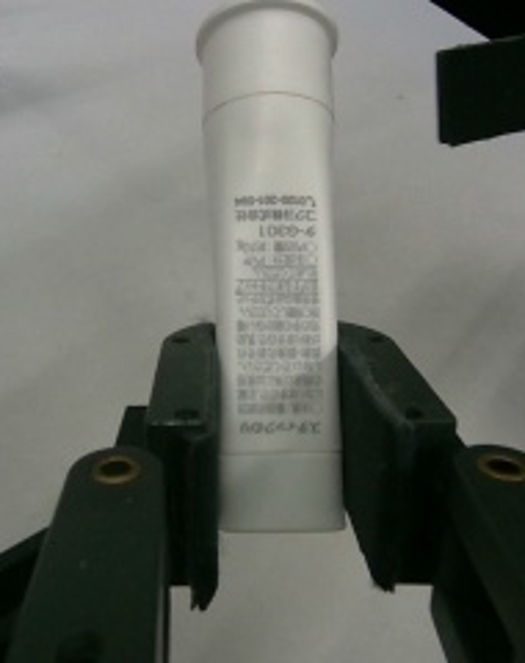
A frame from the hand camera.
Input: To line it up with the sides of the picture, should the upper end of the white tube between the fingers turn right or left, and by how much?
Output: Turn it 1 degree right.
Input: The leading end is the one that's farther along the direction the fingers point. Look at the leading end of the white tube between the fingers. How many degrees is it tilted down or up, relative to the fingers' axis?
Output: 64 degrees up.
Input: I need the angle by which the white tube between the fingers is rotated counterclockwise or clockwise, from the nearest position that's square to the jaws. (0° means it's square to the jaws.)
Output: 1 degree counterclockwise.
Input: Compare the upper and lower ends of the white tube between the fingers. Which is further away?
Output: The upper end.
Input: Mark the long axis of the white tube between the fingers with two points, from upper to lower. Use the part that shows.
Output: (268, 0) and (280, 529)
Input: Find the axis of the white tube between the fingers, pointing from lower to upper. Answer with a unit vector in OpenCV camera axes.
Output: x=-0.02, y=-0.99, z=0.14
